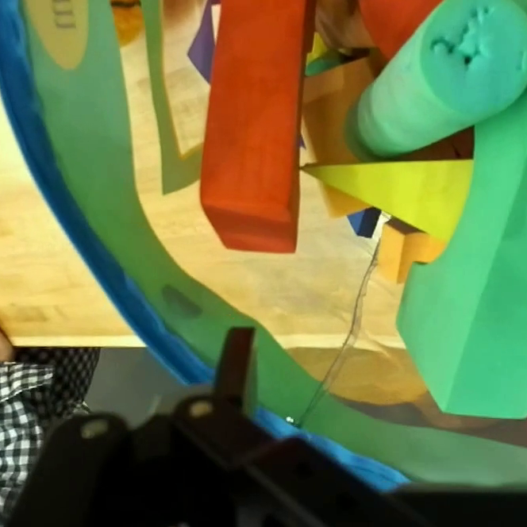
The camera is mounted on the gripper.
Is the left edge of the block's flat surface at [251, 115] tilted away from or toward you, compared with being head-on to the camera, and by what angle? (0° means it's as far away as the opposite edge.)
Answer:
6° away from me
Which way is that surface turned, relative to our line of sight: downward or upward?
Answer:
upward
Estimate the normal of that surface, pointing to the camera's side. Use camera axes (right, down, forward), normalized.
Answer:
(-0.08, -0.22, -0.97)
